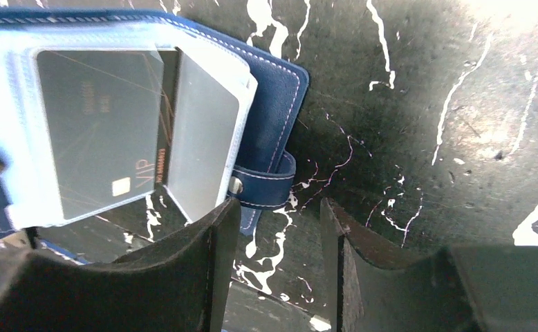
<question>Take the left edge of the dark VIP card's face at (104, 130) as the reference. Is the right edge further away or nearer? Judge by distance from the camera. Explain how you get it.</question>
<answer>Normal (right, down, forward): (0.71, 0.54, -0.46)
Result: Further away.</answer>
